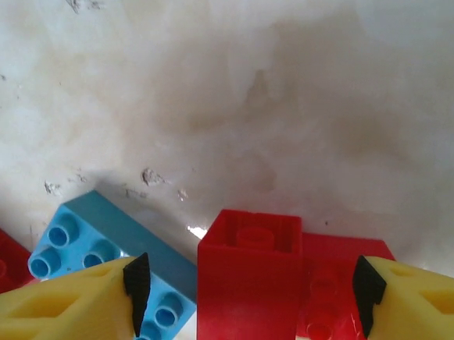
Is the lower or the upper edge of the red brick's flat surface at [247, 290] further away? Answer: The lower edge
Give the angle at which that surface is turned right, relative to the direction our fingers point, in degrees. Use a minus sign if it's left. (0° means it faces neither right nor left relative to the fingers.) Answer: -9
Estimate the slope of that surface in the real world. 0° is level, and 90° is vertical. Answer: 1 degree
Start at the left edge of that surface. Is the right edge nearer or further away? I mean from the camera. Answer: Nearer
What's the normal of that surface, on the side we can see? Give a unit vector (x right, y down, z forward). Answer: (-0.22, 0.21, -0.95)
